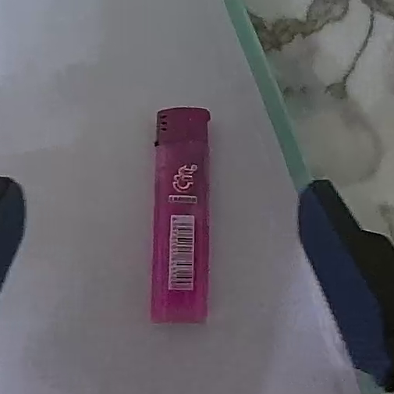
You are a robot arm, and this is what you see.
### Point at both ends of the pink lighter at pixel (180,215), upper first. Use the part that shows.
(182,107) and (178,323)

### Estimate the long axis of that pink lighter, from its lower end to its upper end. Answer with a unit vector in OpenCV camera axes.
[0.00, -0.97, 0.23]

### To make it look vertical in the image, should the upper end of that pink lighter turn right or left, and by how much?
Turn it 1° left.

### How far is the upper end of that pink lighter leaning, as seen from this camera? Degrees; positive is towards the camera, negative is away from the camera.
-11

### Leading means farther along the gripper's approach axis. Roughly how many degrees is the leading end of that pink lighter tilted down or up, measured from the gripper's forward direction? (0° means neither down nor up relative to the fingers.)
45° up.

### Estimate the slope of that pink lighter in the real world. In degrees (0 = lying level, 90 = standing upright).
1°.

